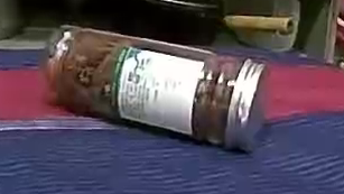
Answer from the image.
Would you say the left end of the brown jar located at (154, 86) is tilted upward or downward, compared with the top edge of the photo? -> up
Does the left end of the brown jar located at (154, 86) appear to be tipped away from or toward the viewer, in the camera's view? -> away
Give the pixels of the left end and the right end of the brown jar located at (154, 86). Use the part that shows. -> (43, 63) and (264, 112)
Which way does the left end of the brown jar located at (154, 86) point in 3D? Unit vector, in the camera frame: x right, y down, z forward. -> [-0.93, -0.20, 0.32]
